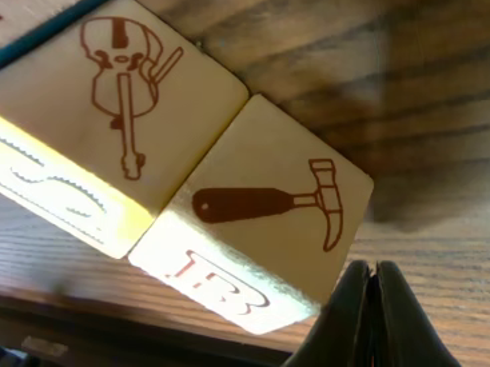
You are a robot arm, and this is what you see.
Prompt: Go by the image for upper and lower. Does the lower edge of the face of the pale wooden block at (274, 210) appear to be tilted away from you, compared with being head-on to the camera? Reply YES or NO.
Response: NO

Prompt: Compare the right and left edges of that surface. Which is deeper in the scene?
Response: right

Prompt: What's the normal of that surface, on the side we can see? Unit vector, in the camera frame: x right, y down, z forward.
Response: [0.29, -0.26, -0.92]

